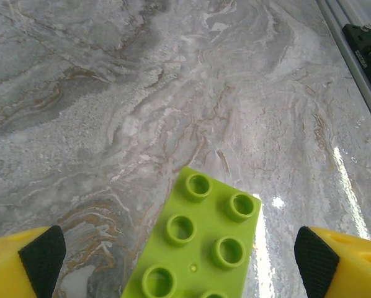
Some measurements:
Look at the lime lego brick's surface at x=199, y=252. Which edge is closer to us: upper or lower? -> the lower edge
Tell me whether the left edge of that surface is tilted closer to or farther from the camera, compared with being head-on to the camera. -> closer to the camera
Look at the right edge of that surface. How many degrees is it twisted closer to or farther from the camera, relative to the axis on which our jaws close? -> 10° farther from the camera
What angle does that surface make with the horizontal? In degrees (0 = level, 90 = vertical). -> 3°
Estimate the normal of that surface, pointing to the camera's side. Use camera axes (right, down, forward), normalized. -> x=0.19, y=-0.60, z=-0.77
